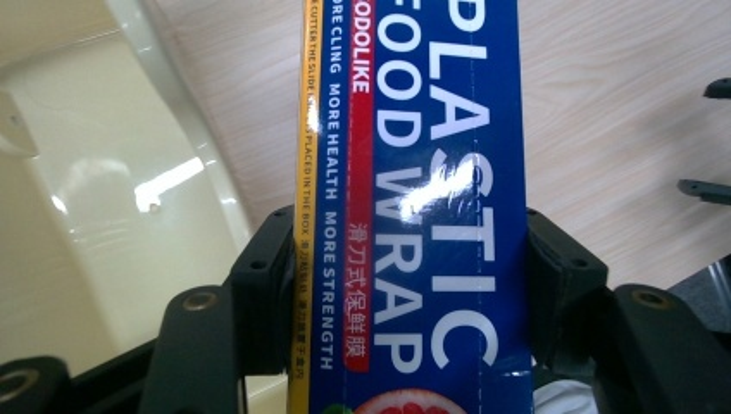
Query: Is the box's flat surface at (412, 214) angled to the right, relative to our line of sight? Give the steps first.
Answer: Normal (right, down, forward): [0.08, -0.17, -0.98]
Result: yep
